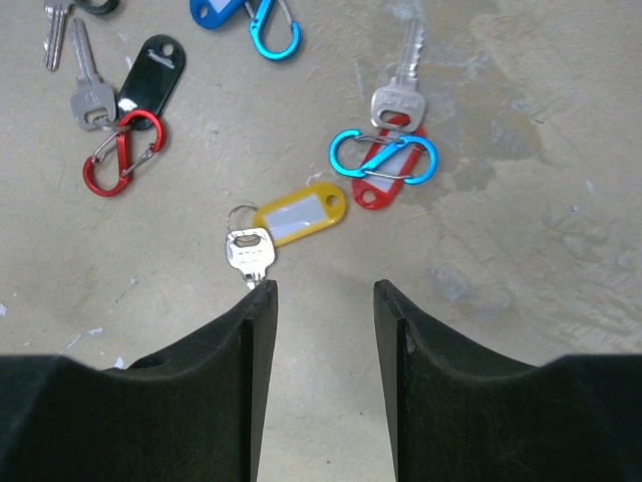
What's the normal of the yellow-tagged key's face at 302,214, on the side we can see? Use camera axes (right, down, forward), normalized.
(-0.11, 0.20, -0.97)
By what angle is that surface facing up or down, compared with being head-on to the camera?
8° down
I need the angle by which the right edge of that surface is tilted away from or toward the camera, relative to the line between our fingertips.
5° toward
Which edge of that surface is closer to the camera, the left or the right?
Right
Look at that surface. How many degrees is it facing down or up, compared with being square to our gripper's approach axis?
39° up
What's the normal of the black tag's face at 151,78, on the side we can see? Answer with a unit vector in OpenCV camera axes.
(-0.05, 0.11, -0.99)
